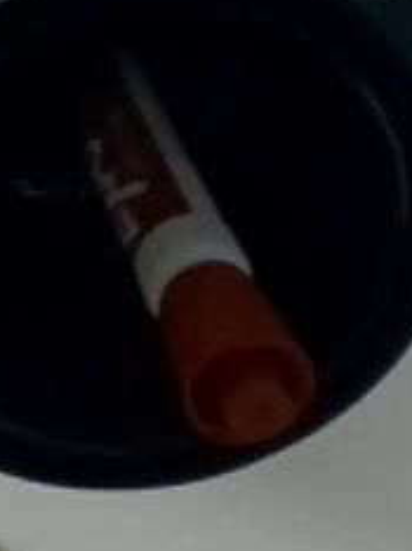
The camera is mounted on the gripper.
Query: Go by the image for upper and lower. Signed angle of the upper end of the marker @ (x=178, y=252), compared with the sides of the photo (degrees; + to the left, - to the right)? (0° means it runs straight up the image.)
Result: 26
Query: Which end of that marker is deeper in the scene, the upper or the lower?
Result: The upper end.
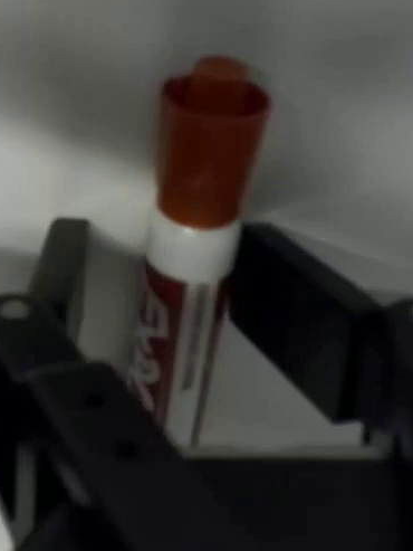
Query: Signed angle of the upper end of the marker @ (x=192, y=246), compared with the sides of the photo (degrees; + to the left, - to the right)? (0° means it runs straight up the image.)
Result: -9
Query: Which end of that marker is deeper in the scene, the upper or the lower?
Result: The lower end.
